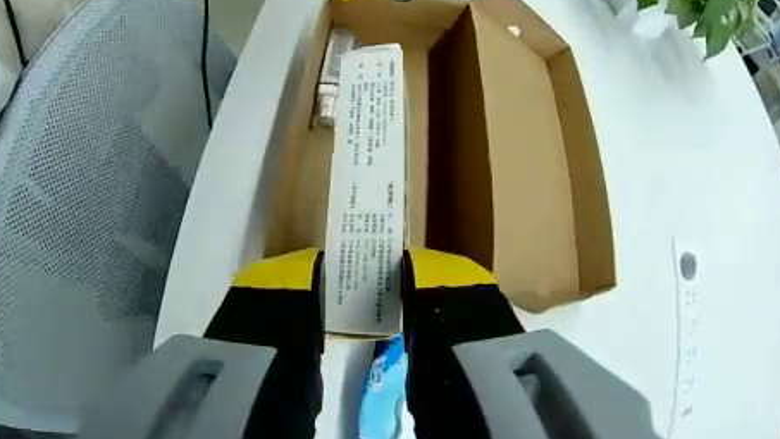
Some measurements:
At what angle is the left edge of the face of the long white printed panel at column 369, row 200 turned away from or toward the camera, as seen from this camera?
away by 9°
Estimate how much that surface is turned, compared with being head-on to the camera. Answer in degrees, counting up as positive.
13
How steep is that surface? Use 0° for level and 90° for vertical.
16°
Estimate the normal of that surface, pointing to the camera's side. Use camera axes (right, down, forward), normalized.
x=-0.09, y=-0.17, z=-0.98
